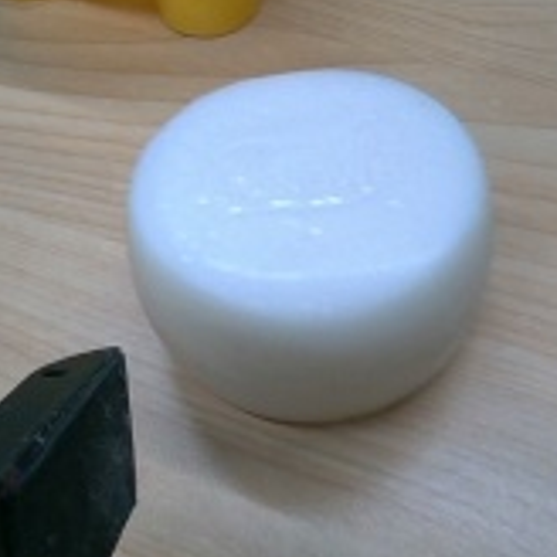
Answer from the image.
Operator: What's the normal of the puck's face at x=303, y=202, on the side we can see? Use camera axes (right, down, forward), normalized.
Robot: x=-0.09, y=-0.62, z=-0.78
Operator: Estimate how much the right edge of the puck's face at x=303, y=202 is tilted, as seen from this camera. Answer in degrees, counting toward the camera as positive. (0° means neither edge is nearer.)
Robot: 5
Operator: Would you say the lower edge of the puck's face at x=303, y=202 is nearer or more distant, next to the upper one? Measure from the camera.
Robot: nearer
